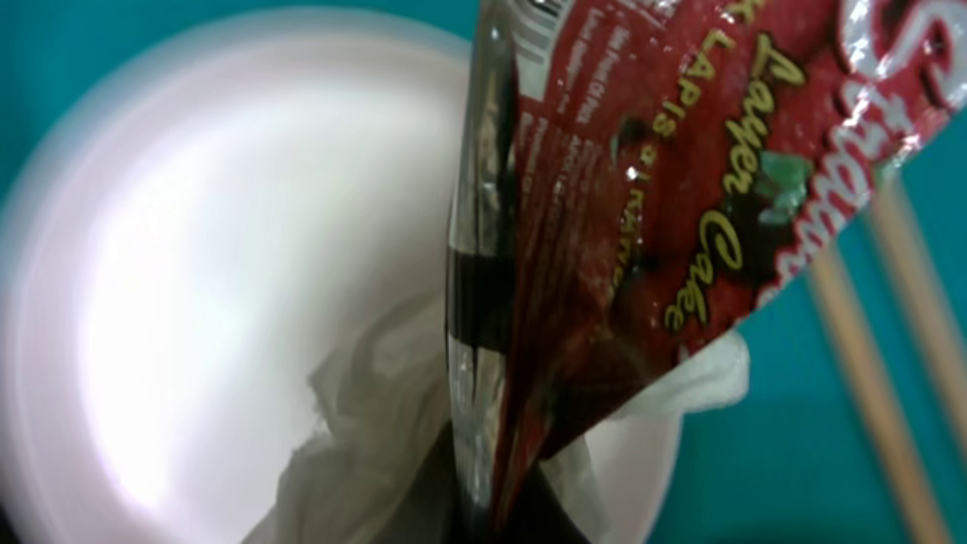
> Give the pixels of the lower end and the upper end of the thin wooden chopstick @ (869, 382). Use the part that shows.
(935, 543) and (819, 251)
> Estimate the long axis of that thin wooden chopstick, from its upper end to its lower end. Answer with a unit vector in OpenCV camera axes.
x=0.39, y=0.92, z=0.04
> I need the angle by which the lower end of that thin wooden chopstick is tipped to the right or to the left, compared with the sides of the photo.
To the right by 22°.
